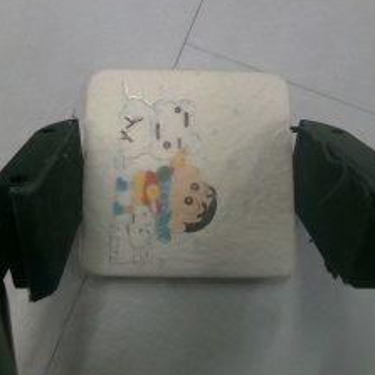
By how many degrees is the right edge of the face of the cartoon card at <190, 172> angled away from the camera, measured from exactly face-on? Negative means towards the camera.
6

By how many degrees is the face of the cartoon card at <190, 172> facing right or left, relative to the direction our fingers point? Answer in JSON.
{"direction": "right", "degrees": 2}

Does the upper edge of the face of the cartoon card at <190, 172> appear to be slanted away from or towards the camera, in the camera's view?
Away

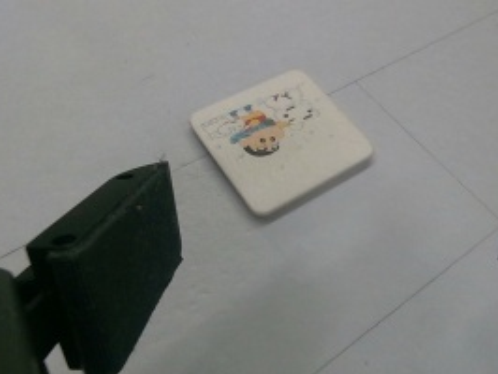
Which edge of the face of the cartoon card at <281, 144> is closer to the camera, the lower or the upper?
Lower

